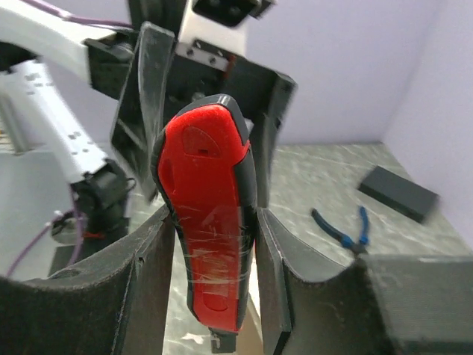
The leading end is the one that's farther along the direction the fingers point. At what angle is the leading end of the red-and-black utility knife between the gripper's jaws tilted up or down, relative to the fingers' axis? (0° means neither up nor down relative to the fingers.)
71° up
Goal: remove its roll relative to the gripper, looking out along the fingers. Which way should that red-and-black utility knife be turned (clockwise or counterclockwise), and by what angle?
turn it 4° clockwise
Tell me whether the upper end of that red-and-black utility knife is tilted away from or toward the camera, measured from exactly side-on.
toward the camera
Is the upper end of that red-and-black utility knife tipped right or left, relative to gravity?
left
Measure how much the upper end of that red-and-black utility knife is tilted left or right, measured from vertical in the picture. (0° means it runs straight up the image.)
7° left
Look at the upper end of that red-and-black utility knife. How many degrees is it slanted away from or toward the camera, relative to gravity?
9° away from the camera
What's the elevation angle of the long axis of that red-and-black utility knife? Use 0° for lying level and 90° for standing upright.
78°
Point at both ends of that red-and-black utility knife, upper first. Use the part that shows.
column 194, row 96 and column 225, row 334
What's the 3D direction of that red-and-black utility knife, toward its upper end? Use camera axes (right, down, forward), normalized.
(-0.06, -0.85, -0.53)
